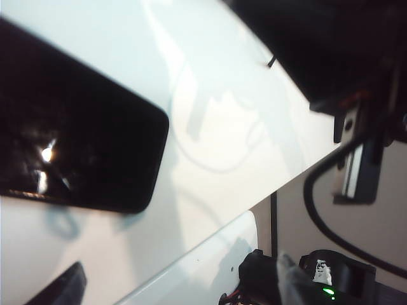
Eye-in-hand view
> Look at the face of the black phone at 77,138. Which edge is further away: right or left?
Right
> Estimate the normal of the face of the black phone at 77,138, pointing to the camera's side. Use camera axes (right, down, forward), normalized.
(0.81, 0.04, -0.58)
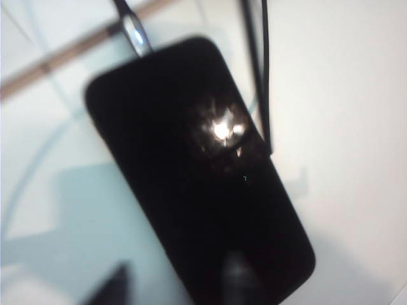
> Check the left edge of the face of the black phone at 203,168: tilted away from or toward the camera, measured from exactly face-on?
Toward
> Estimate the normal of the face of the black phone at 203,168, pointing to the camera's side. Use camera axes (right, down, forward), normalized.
(0.31, 0.01, -0.95)
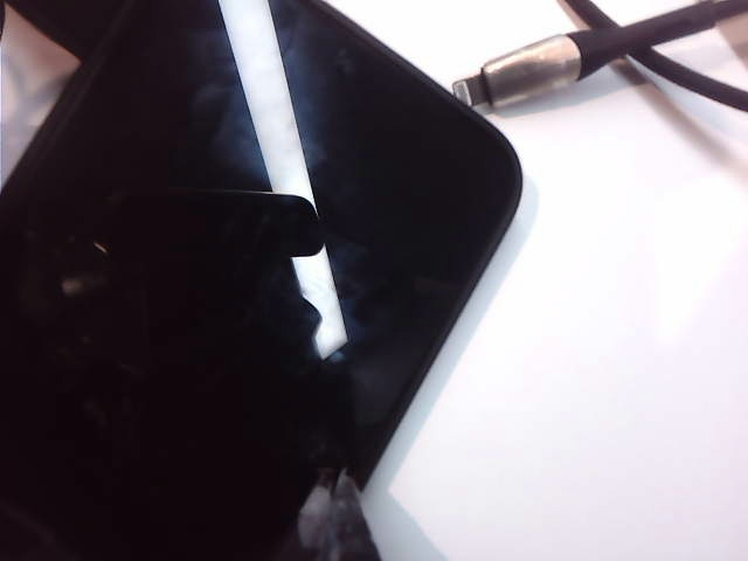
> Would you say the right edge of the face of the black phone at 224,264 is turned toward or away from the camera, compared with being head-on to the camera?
Toward
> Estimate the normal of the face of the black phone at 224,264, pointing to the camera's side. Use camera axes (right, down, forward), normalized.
(-0.07, -0.11, -0.99)
